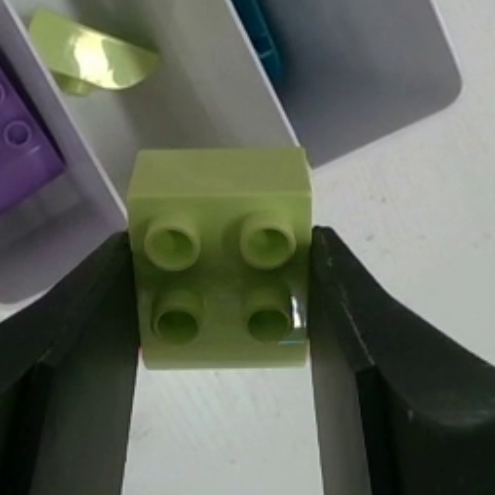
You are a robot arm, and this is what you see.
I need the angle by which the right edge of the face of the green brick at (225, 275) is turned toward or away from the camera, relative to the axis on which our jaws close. Away from the camera by 1 deg.
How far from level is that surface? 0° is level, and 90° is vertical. 29 deg.
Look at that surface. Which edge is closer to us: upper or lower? The upper edge.
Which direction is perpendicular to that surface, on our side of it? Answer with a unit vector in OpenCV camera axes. x=0.02, y=0.50, z=-0.86
